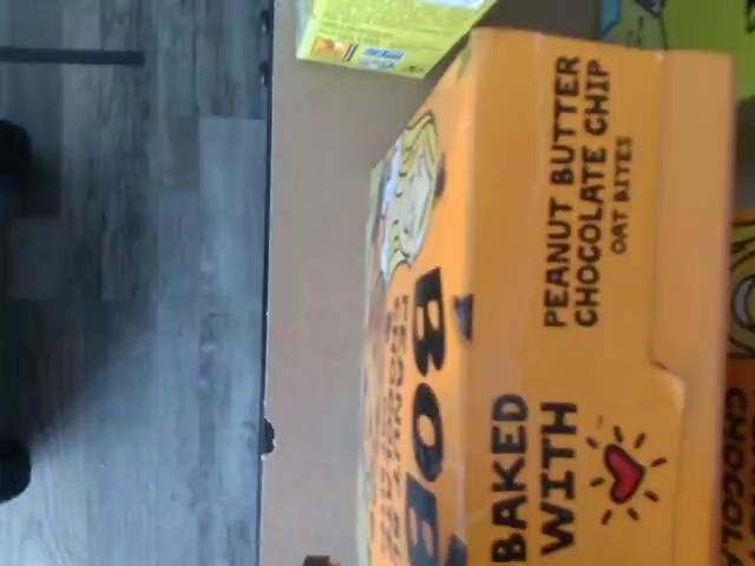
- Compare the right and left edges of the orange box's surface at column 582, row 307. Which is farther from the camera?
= Right
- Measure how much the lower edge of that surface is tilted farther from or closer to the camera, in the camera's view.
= 2 deg farther
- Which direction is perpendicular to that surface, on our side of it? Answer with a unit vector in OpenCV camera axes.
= [0.12, 0.00, -0.99]
